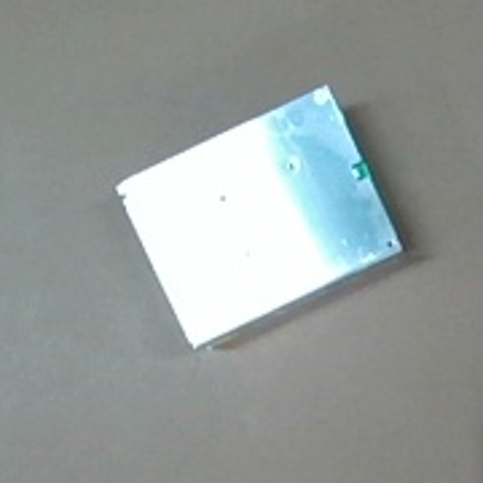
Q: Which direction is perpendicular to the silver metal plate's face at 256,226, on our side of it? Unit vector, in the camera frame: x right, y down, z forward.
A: x=-0.20, y=-0.10, z=-0.97
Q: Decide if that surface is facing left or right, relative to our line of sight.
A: Left.
